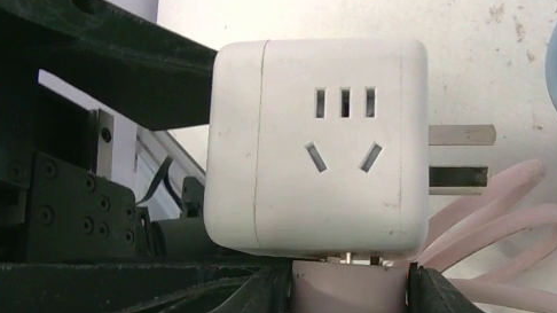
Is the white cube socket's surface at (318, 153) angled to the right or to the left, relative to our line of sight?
Left
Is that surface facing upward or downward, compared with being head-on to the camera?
Up
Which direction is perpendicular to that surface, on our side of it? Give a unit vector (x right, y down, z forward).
(-0.25, -0.24, -0.94)
